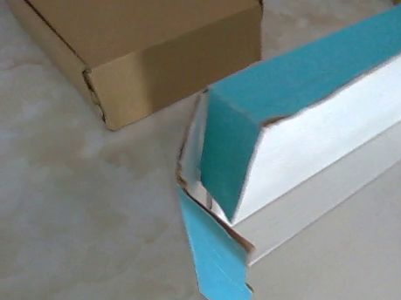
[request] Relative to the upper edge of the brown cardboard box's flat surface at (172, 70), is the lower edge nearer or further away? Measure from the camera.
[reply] Further away.
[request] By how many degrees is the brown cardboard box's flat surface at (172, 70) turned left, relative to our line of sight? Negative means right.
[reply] -34
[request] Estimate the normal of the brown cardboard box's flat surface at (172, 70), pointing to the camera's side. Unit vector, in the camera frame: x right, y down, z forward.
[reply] (0.57, 0.53, -0.63)
